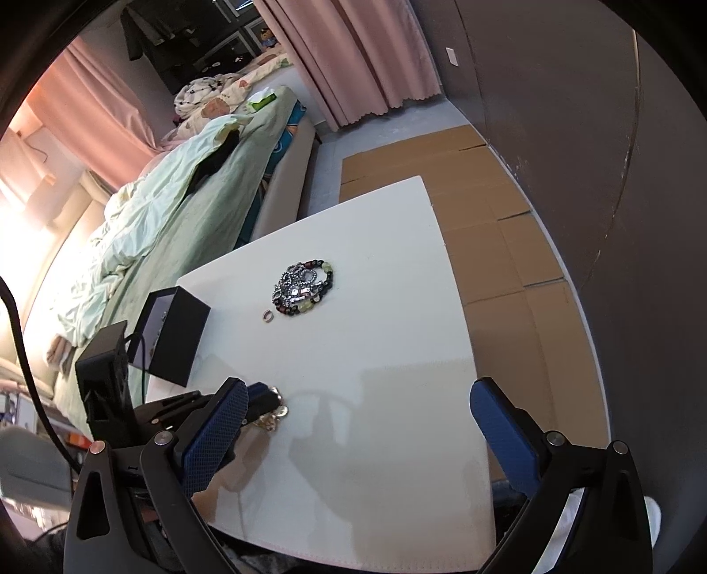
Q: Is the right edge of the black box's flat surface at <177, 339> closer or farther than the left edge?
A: farther
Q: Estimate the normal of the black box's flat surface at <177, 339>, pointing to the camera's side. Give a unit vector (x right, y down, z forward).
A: x=0.91, y=-0.08, z=-0.41
